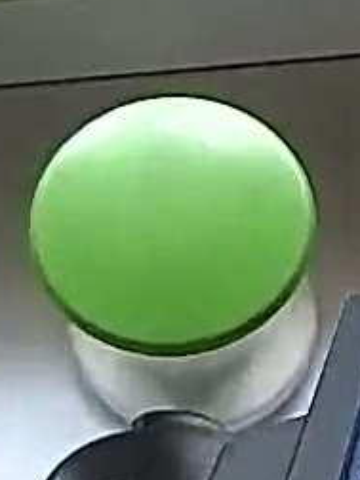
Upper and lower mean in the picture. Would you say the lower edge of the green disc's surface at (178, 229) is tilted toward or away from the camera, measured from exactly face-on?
toward

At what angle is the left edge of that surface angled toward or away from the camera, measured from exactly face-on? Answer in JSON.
{"direction": "away", "degrees": 5}

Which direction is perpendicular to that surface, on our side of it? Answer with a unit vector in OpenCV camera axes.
(-0.08, -0.46, -0.88)

